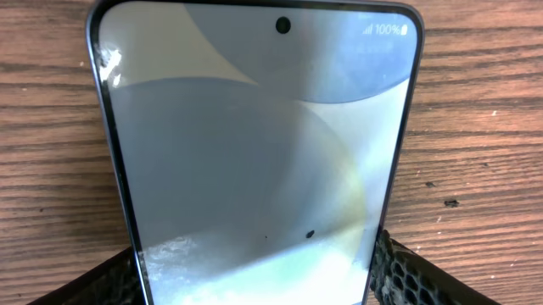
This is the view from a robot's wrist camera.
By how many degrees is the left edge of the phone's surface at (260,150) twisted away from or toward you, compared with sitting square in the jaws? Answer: 7 degrees toward me
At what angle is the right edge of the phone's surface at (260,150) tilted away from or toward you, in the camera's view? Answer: 4 degrees away from me
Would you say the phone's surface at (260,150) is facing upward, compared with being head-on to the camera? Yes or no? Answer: No
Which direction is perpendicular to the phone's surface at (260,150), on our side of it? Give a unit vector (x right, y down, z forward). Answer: x=0.11, y=0.37, z=-0.92
